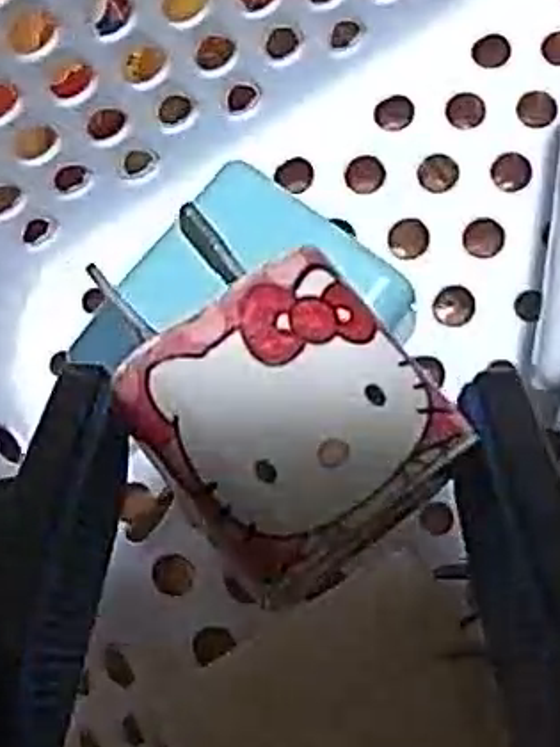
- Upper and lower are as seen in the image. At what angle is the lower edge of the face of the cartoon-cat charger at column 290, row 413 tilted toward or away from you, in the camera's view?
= Toward me by 15°
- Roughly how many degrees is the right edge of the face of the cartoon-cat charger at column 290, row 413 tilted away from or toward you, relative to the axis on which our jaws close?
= 0°
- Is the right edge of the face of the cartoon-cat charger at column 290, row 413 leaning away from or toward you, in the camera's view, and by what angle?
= Away from me by 1°
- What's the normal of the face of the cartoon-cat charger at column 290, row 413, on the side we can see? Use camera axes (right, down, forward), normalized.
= [0.01, -0.29, -0.96]
